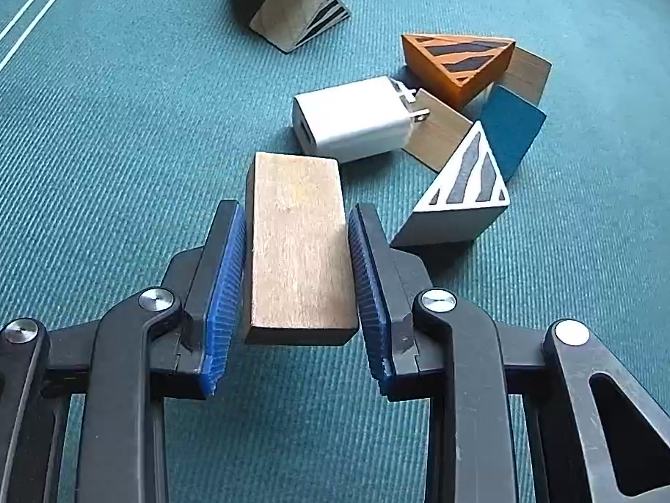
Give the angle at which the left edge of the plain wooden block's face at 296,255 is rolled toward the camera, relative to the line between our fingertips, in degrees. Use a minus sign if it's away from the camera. 11
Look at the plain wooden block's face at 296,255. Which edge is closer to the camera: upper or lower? lower
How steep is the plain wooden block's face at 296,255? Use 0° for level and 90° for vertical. 11 deg
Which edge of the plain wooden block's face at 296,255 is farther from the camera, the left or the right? right
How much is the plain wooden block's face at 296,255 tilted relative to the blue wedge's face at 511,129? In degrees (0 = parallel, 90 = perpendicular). 54 deg
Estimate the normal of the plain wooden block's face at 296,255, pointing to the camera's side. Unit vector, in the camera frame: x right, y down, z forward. [0.28, -0.54, -0.79]
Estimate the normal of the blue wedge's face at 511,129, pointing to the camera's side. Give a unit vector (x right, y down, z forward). [-0.24, 0.18, -0.95]
